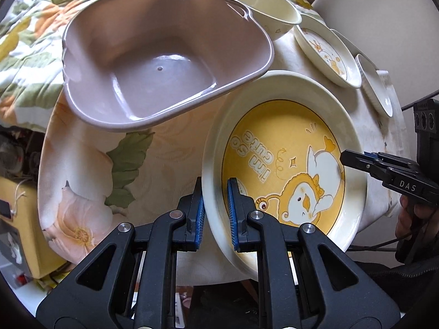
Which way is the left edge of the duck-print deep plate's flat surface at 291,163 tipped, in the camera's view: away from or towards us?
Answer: towards us
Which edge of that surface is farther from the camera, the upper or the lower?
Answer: the upper edge
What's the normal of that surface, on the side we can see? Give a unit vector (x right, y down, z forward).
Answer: (0.27, -0.12, -0.96)
